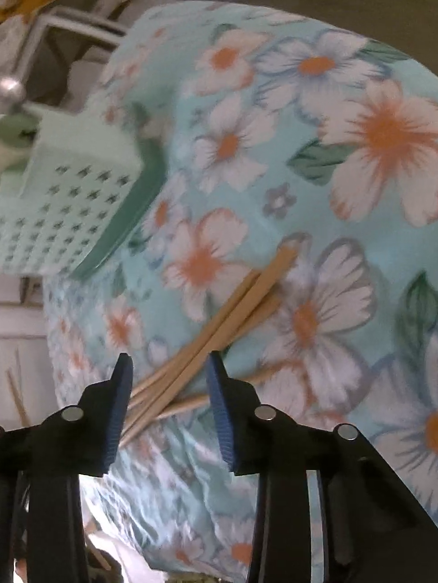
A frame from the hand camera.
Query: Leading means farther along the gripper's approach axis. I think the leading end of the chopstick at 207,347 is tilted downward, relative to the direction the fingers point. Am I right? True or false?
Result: true
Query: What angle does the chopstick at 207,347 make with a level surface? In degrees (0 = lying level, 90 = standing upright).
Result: 1 deg
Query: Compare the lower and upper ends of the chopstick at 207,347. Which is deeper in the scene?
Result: lower
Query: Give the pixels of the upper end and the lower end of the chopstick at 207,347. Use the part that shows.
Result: 288,243 and 119,443
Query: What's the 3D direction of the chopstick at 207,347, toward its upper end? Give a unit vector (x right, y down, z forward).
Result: x=0.53, y=-0.74, z=-0.42
